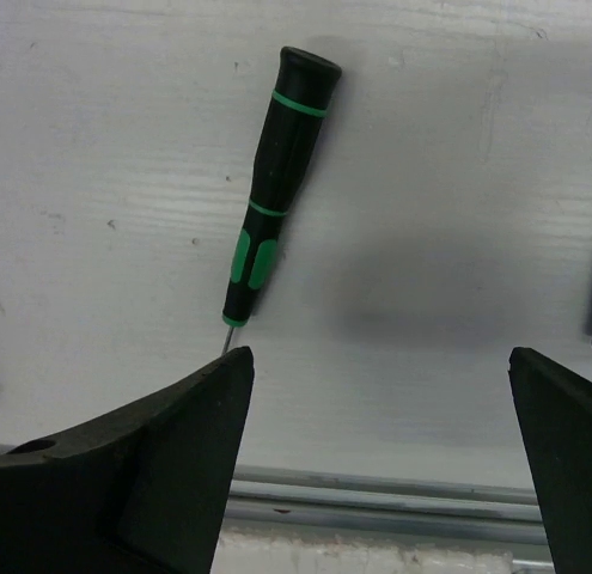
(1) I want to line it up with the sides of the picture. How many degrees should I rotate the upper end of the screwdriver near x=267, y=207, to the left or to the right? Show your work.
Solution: Ends: upper x=314, y=54; lower x=224, y=353
Result: turn it left by 17°
